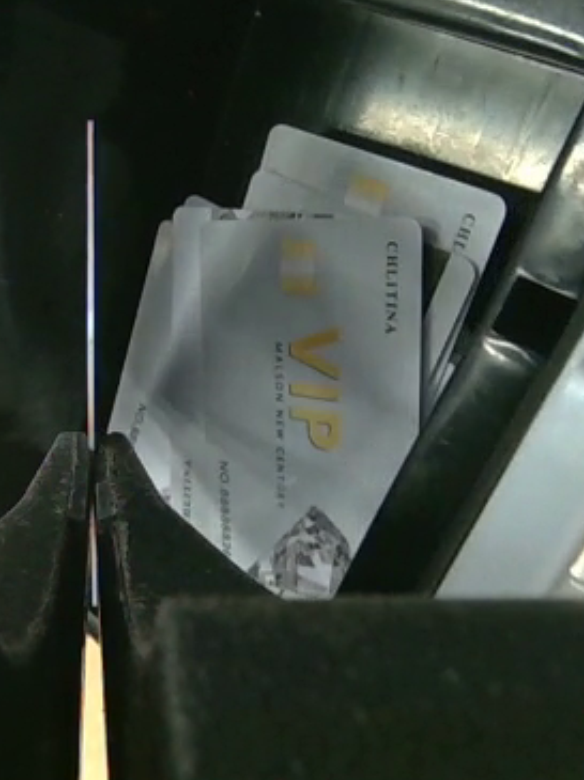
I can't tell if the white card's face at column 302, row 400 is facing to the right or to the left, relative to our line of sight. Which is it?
left
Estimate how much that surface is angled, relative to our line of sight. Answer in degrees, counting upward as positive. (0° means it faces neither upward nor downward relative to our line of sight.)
-13
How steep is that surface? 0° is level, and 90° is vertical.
1 deg
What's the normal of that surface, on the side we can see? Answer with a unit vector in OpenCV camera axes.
x=-0.55, y=0.18, z=-0.82
